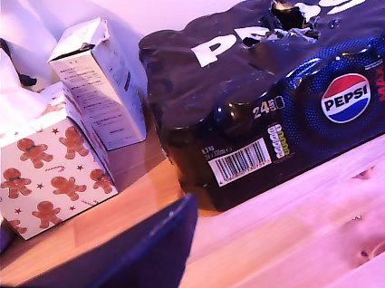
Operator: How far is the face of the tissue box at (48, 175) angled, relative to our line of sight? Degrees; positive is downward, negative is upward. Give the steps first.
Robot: Normal (right, down, forward): (0.30, 0.51, -0.81)
Result: 34
